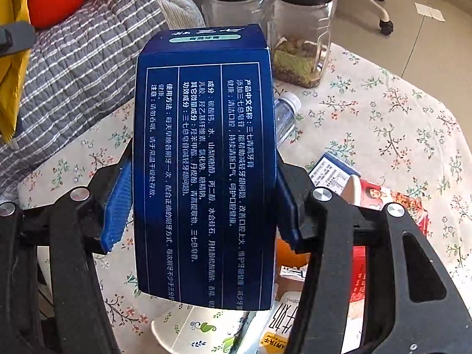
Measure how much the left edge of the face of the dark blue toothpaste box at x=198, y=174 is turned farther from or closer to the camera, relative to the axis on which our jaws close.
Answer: 9 deg farther from the camera
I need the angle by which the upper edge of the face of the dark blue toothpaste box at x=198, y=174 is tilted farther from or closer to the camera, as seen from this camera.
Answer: 7 deg closer to the camera
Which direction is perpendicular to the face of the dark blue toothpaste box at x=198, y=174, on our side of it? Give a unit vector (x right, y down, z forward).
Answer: x=-0.02, y=0.13, z=-0.99
